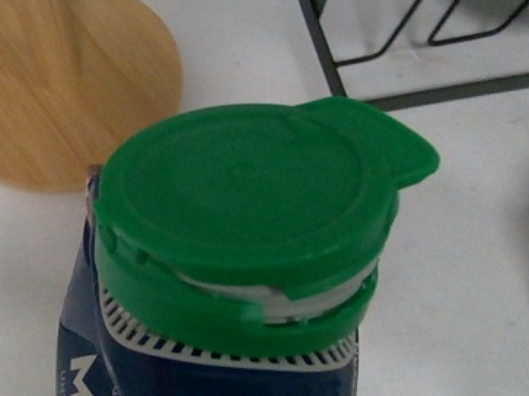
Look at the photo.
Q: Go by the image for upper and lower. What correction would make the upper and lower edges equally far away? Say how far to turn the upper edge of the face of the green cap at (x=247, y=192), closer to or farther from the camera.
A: Turn it 44 deg closer to the camera
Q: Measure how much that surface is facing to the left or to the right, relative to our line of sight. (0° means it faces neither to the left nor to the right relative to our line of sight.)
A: 5 deg right
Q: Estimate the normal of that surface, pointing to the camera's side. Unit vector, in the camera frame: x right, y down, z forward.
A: (0.08, -0.68, -0.73)
